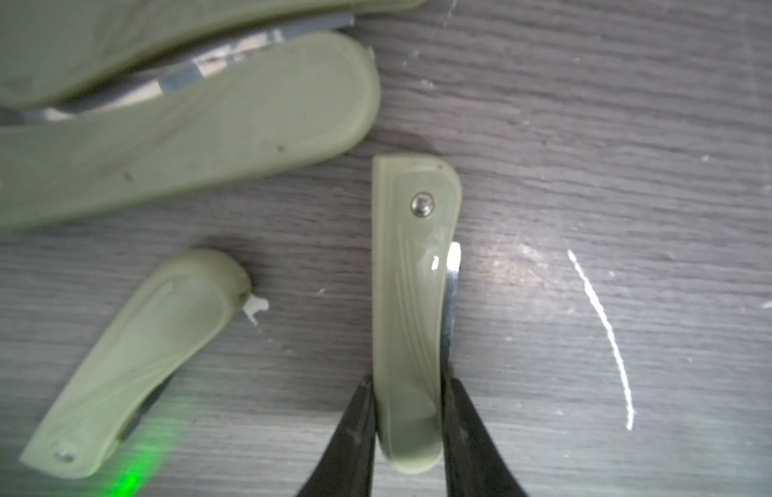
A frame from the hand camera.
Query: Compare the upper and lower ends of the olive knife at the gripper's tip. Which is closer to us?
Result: The upper end.
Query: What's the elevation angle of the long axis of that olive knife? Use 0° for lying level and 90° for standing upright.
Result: 4°.
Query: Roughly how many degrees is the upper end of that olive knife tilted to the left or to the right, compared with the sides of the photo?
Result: To the right by 3°.
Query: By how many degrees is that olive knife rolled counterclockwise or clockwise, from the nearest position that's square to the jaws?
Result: Clockwise by 3°.
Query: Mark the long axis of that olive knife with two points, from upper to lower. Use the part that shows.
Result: (423, 154) and (404, 473)
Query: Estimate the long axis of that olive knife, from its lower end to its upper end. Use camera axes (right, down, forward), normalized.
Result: [0.03, -0.96, -0.29]
